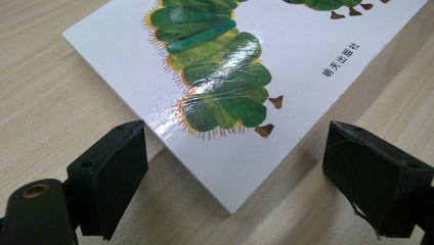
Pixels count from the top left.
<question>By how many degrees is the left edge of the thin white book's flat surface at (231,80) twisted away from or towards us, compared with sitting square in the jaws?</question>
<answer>2° away.</answer>
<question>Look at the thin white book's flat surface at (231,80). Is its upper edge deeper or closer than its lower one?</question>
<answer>Deeper.</answer>
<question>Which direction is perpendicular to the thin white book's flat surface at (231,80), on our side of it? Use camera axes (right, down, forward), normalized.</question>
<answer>[-0.04, -0.38, -0.93]</answer>
